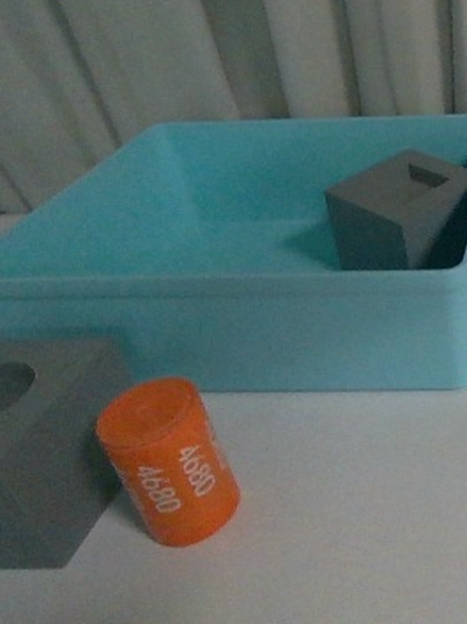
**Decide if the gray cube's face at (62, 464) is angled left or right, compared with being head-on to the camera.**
Right

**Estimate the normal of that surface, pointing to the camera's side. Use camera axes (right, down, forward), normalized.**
[0.88, 0.01, -0.48]

